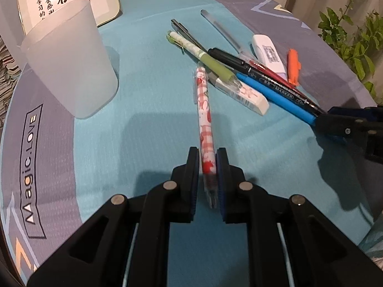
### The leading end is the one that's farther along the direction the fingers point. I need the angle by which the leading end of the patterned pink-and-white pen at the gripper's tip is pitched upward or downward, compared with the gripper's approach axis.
42° up.

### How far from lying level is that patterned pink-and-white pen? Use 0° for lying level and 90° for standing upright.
1°.

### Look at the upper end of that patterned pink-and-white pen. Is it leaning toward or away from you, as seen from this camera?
Away.

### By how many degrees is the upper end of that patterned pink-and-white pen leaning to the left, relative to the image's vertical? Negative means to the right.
5

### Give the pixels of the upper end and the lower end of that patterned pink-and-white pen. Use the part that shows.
[200, 62] and [212, 208]

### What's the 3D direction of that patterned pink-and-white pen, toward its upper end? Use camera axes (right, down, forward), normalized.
(-0.04, -0.93, 0.37)

